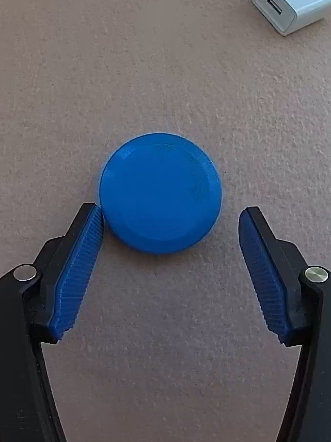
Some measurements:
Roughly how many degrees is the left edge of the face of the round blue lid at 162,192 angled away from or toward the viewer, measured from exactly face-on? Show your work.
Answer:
Normal (right, down, forward): (0.03, 0.01, -1.00)
Result: Toward by 1 degree
